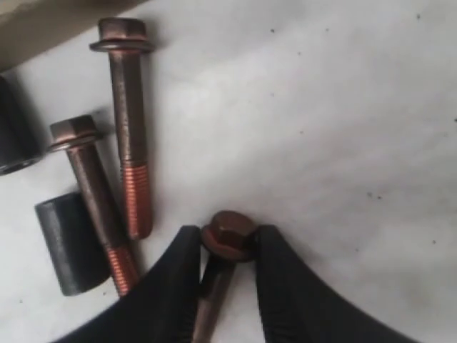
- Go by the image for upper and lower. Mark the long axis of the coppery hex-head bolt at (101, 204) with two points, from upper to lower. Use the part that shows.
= (70, 118) and (131, 291)
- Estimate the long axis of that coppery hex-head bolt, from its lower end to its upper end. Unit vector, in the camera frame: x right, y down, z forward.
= [-0.28, -0.94, -0.19]
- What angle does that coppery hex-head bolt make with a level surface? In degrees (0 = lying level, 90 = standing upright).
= 5°
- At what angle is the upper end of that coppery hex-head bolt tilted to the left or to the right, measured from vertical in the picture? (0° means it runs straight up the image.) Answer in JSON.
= {"direction": "left", "degrees": 20}
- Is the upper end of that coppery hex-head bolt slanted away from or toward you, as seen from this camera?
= toward
